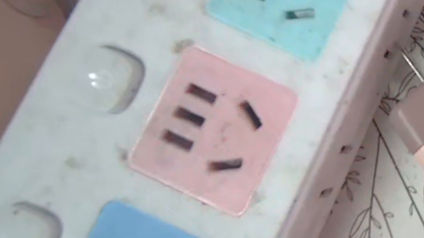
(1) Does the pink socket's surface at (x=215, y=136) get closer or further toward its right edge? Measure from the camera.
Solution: Closer
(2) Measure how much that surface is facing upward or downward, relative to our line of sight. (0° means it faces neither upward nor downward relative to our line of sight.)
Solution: Up by 1°
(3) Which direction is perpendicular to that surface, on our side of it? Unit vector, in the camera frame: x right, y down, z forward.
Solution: x=-0.53, y=-0.04, z=-0.85
